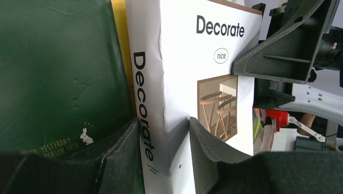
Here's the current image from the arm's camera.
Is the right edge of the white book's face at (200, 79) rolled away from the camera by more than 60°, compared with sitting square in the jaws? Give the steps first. Normal (right, down, forward): x=0.68, y=0.12, z=-0.72
Line between the fingertips: x=1.00, y=0.00, z=0.00
Result: no
